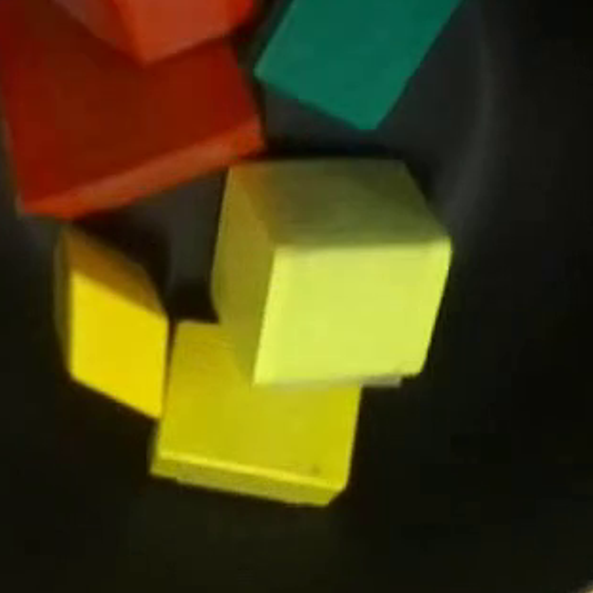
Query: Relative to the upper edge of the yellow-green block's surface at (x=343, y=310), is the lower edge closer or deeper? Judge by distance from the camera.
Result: Deeper
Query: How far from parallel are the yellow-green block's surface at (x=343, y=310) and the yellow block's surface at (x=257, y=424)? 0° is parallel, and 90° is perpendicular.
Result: 61 deg
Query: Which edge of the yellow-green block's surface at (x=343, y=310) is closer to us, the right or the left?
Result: Left
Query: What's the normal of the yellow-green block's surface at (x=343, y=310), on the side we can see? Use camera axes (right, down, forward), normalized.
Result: (0.19, 0.55, -0.82)
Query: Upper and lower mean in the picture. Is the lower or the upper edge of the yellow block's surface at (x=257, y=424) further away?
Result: Upper
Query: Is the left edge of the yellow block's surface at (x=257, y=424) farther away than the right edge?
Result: No
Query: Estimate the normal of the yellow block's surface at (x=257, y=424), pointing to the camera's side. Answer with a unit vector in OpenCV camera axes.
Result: (0.17, -0.47, -0.86)
